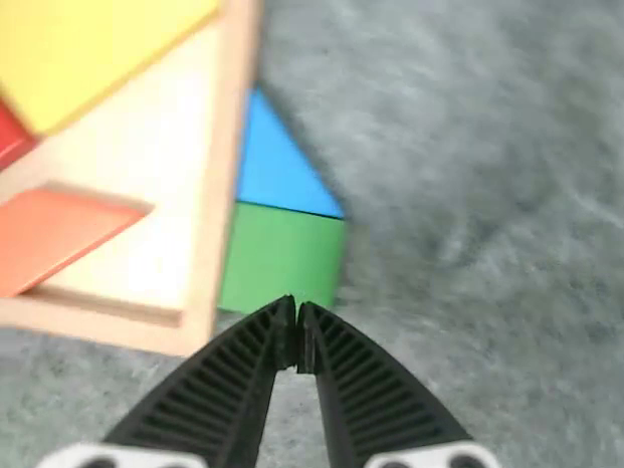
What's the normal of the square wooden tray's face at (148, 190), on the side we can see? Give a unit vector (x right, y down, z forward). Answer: [-0.02, 0.12, -0.99]
